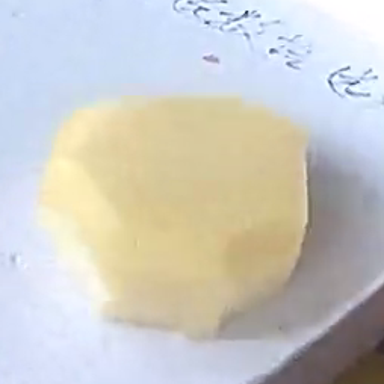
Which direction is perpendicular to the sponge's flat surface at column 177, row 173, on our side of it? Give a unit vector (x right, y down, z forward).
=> x=0.12, y=-0.72, z=-0.68
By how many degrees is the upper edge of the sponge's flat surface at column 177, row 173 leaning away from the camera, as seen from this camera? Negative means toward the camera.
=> 48
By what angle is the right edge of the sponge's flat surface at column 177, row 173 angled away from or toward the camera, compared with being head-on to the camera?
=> 10 degrees away
